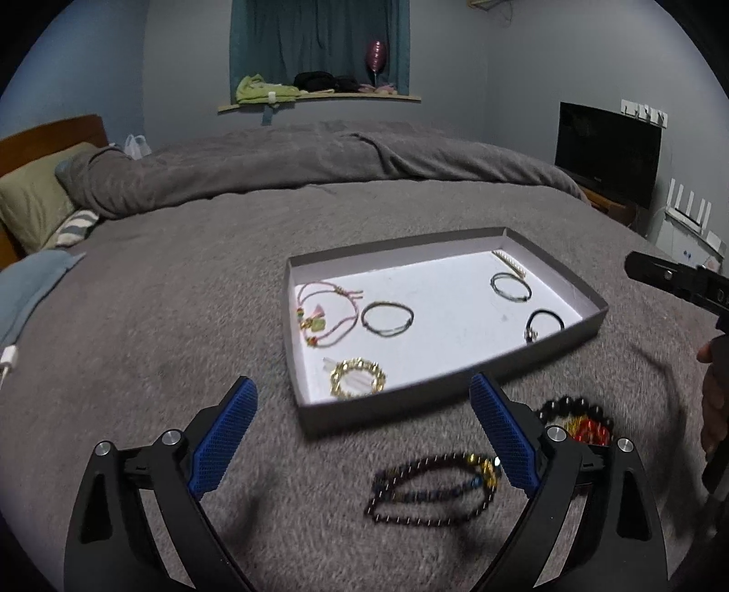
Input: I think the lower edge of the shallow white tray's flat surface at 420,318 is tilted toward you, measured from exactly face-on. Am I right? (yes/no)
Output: yes
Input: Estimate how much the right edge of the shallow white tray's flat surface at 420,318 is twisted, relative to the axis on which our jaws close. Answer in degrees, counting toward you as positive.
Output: 3
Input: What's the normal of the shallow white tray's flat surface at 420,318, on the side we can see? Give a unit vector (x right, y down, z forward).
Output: x=-0.04, y=-0.80, z=-0.60
